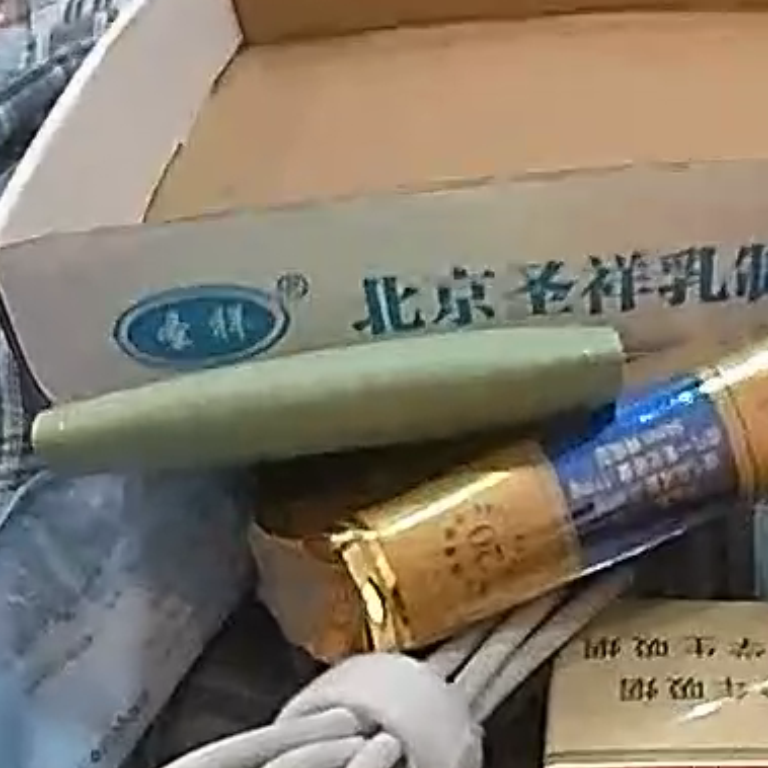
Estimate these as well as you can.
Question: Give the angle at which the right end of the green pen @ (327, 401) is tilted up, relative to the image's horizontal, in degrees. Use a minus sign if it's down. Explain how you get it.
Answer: Ends: right (626, 367); left (33, 449)
Result: 8

